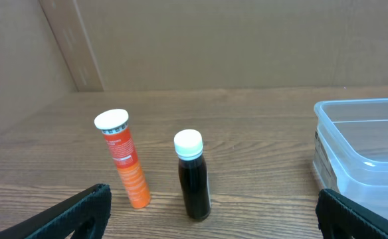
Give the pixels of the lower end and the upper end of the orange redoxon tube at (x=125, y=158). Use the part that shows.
(x=144, y=206) and (x=106, y=111)

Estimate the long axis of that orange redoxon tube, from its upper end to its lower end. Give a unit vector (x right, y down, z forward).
x=0.12, y=0.84, z=0.53

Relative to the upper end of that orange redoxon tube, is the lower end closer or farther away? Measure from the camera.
farther away

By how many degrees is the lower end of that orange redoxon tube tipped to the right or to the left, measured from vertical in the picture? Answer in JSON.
{"direction": "right", "degrees": 22}

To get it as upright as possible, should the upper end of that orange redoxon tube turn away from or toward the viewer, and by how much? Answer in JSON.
{"turn": "away", "degrees": 2}

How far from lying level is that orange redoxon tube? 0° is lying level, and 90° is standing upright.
88°

